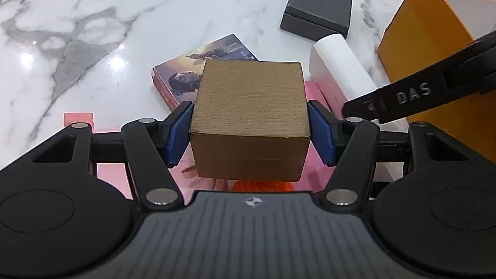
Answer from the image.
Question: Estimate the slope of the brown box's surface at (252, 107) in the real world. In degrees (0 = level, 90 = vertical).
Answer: 13 degrees

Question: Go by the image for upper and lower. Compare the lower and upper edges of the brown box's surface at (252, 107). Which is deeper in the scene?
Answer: upper

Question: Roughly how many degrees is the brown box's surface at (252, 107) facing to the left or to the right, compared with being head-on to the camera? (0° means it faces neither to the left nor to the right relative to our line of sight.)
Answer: 0 degrees

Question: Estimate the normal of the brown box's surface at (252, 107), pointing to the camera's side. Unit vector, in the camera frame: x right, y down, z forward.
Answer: x=-0.01, y=-0.56, z=-0.83

